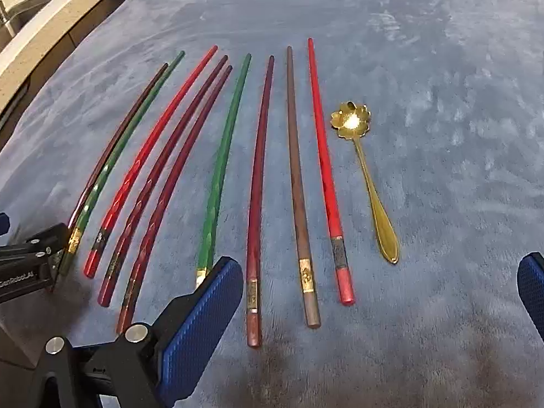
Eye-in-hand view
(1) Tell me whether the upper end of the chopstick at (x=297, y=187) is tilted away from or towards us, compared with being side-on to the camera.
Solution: Away.
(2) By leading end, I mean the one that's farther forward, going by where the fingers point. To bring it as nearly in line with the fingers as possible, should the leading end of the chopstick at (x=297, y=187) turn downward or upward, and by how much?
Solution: Turn it 41 degrees down.
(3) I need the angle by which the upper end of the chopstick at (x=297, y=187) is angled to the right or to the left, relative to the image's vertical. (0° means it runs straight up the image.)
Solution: 5 degrees left.
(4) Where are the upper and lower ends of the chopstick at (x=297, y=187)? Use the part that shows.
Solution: (x=289, y=46) and (x=314, y=328)
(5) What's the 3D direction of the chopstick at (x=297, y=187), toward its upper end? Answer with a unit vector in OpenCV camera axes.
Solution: (-0.04, -0.87, 0.50)
